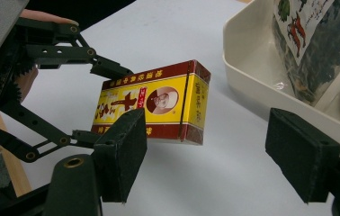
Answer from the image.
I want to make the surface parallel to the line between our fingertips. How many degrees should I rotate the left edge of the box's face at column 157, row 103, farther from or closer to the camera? Turn it 35 deg closer to the camera
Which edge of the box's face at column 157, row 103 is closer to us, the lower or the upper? Lower
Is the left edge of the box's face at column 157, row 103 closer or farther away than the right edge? Farther away
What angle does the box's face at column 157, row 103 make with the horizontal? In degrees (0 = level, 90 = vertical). 30 deg
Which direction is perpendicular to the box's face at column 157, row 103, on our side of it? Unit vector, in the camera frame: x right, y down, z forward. x=-0.65, y=-0.28, z=-0.71
